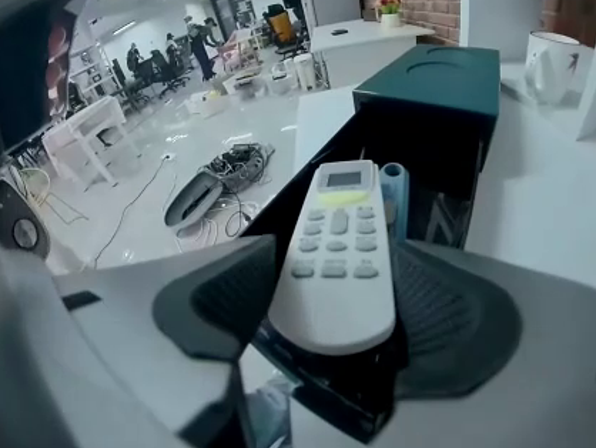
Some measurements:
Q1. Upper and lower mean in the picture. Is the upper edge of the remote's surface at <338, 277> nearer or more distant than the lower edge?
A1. more distant

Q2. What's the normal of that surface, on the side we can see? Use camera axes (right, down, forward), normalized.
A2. [-0.18, -0.66, -0.73]

